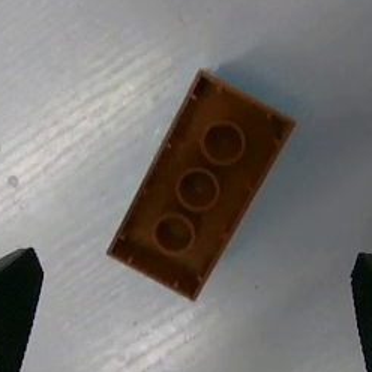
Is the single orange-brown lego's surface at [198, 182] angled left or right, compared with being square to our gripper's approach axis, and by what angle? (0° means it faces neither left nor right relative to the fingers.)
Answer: left by 8°
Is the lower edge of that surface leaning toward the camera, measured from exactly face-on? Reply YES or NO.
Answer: NO
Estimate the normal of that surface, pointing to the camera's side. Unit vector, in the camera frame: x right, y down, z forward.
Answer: [-0.18, 0.25, -0.95]
